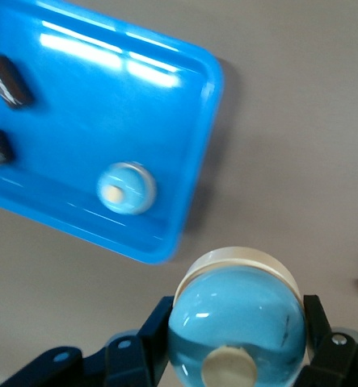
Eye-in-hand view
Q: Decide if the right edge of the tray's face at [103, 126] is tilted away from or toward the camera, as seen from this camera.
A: Toward
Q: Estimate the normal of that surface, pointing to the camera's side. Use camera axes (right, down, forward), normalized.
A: (-0.39, 0.20, -0.90)
